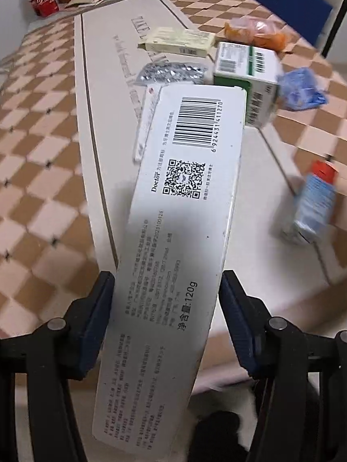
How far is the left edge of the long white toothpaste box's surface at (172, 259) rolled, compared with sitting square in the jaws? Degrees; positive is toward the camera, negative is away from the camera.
-15
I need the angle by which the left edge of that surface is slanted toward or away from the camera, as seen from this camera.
away by 13 deg
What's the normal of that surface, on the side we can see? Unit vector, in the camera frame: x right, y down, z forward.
(-0.21, -0.20, -0.96)
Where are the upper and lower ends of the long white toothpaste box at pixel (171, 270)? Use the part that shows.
(204, 80) and (130, 454)
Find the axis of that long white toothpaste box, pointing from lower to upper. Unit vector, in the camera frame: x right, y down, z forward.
(0.19, -0.97, 0.15)
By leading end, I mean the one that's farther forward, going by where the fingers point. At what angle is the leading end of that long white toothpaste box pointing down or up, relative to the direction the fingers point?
up by 62 deg
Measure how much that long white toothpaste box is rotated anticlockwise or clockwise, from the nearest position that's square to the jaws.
clockwise by 12 deg
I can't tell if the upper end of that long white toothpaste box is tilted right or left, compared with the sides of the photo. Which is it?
right
